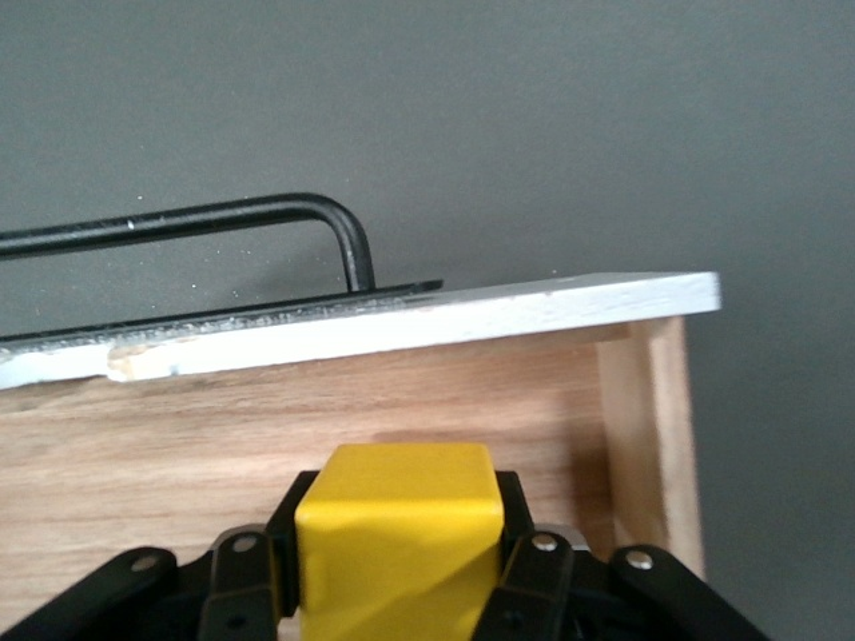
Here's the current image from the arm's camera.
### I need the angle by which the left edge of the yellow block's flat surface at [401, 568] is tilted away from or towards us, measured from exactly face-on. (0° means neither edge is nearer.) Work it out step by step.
Normal (right, down, forward): [0.00, 0.10, -0.99]
Result: 3 degrees away from us

